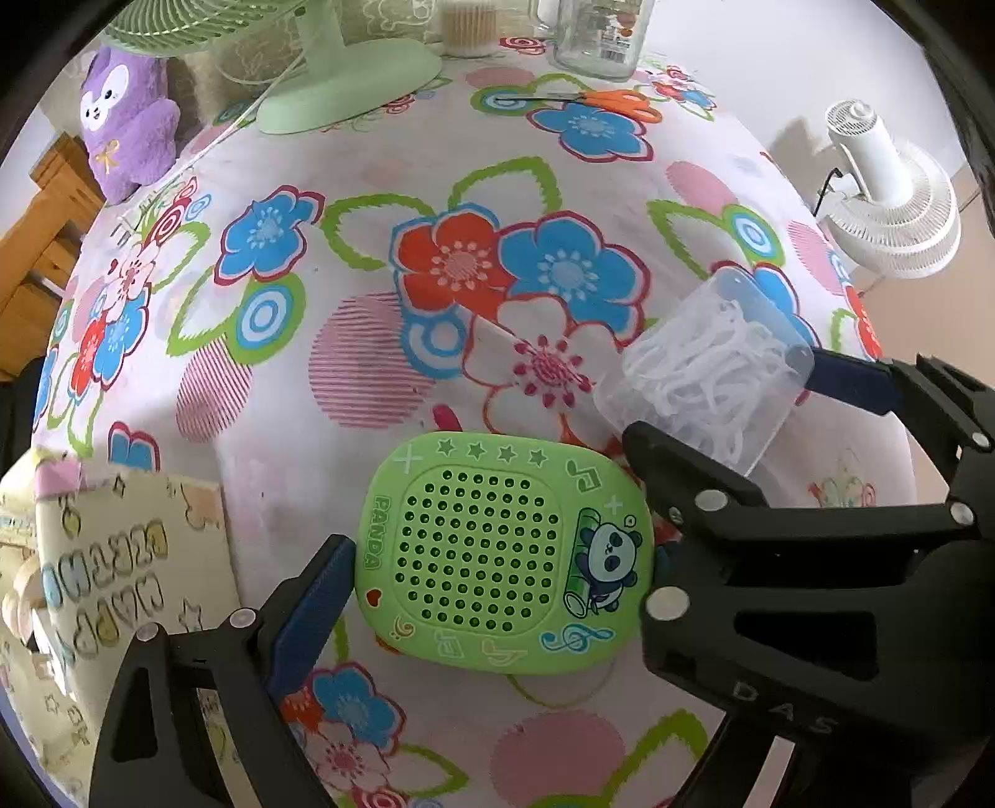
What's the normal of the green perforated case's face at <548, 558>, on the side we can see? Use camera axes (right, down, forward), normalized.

x=-0.02, y=-0.39, z=-0.92

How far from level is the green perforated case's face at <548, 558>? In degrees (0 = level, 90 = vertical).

6°.

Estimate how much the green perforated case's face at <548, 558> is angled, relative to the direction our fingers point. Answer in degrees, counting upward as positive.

34

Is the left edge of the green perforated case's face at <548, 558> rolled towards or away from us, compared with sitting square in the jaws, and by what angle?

2° away.

